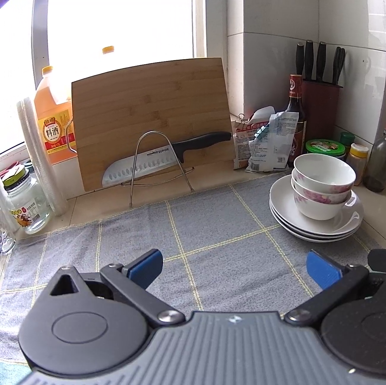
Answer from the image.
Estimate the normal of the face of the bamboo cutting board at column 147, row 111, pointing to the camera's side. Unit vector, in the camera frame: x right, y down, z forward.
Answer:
[0.18, 0.16, -0.97]
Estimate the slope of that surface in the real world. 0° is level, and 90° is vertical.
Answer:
67°
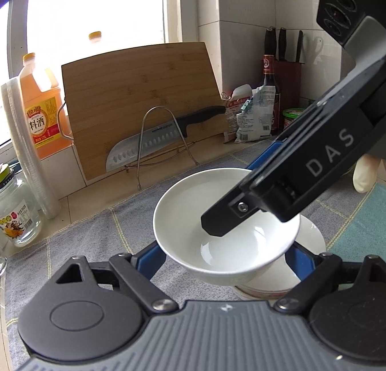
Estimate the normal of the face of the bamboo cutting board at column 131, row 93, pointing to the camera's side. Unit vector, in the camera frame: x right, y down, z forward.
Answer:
[0.44, 0.06, -0.89]
